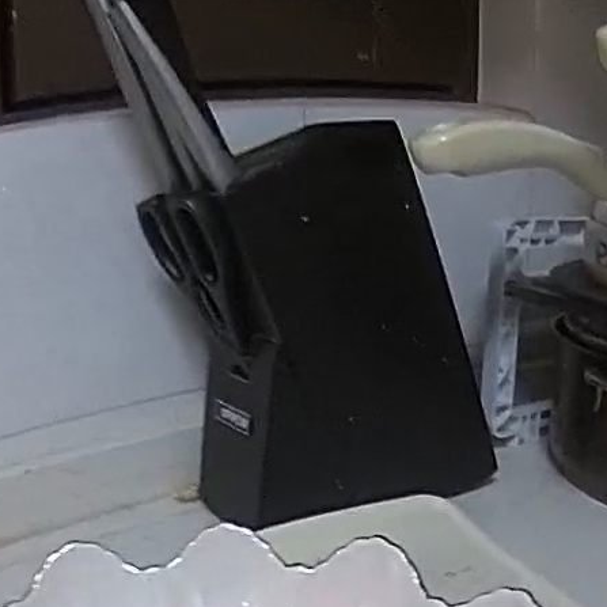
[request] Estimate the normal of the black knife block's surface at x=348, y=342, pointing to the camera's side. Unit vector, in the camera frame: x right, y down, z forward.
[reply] (0.46, 0.16, -0.87)
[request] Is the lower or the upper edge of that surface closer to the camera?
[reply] the upper edge
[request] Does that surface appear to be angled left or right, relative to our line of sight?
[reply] right
